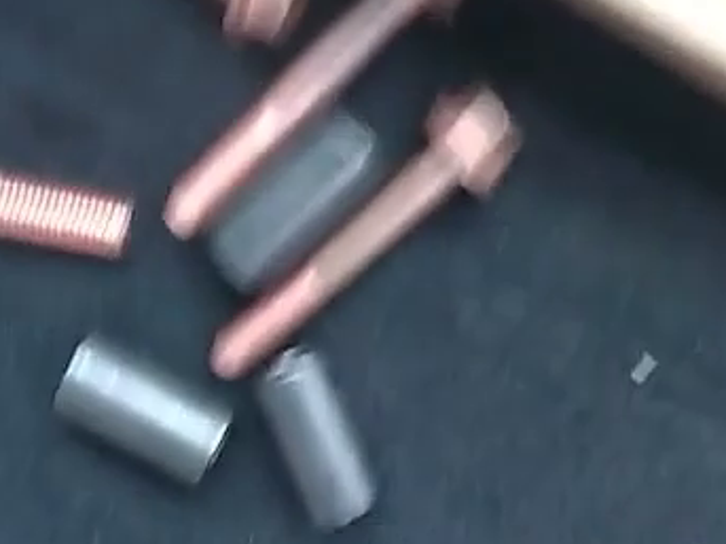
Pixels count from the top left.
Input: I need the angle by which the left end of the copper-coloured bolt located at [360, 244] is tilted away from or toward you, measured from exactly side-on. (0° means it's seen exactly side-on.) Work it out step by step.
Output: Ends: left [215, 372]; right [508, 111]
Axis, right to left (right, down, forward): [-0.74, 0.65, 0.18]
Result: away by 10°
